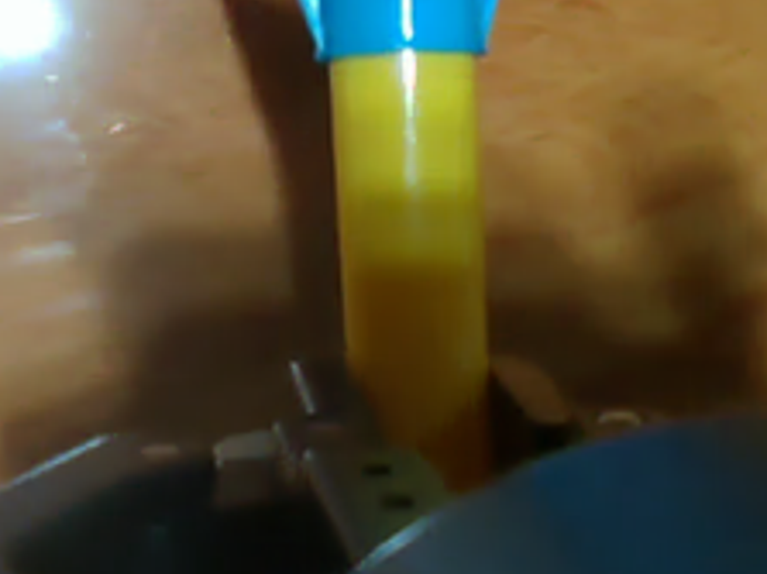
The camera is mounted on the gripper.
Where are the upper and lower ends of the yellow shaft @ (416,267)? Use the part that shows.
(401,55) and (432,487)
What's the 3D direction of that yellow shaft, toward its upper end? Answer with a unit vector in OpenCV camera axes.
[-0.06, -0.99, -0.11]
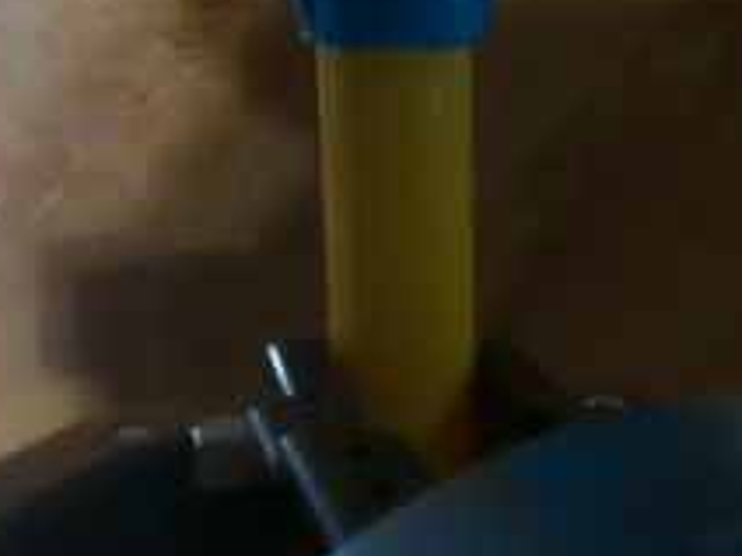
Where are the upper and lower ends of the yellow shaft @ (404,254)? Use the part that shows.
(391,46) and (417,471)
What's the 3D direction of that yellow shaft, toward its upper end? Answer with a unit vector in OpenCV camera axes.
[-0.05, -0.96, -0.27]
